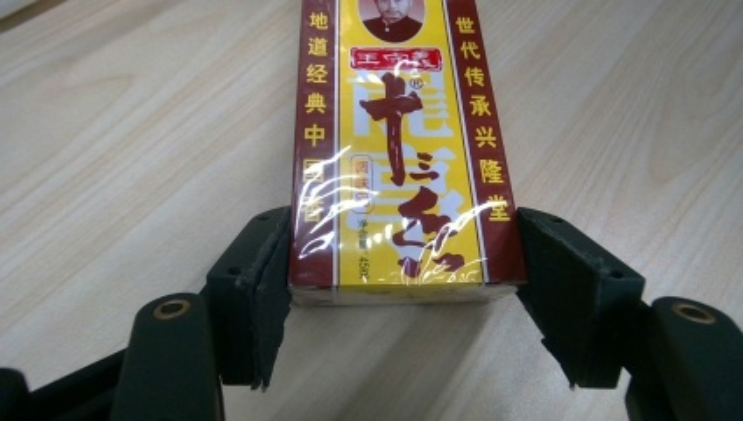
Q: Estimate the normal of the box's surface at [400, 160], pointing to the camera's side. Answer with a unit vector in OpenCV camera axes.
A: (0.05, -0.37, -0.93)
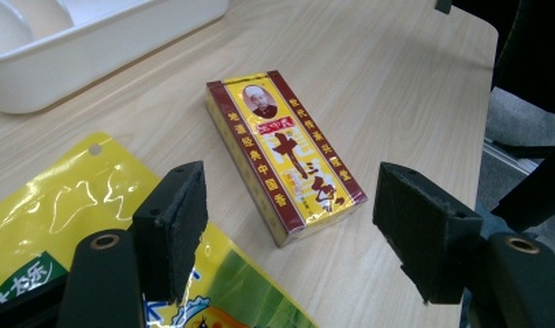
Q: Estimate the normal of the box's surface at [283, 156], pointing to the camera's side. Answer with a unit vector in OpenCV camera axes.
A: (0.23, -0.55, -0.81)
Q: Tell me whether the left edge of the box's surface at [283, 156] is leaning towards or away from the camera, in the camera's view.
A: towards the camera
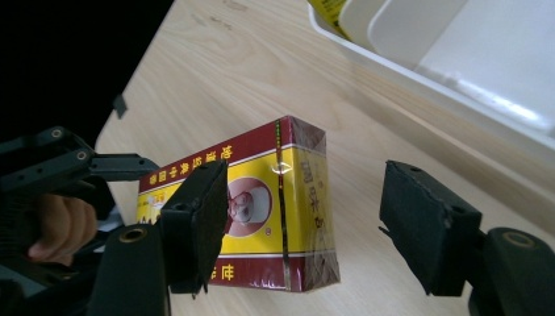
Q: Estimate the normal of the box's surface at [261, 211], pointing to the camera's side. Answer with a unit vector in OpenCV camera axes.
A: (-0.59, -0.19, -0.79)
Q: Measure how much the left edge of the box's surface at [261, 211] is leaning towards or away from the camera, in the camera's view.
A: away from the camera by 39°
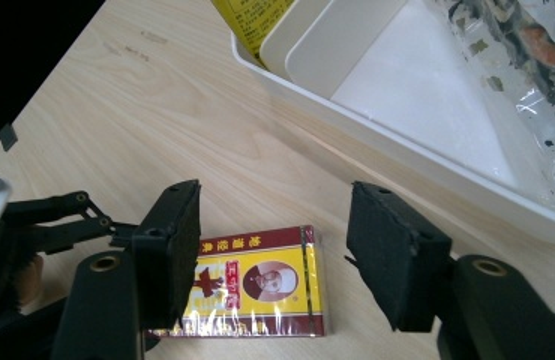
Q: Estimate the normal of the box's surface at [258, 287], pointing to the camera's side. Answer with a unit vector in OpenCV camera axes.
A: (-0.33, -0.34, -0.88)
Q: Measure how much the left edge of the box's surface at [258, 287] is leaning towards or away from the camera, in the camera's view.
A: away from the camera by 22°
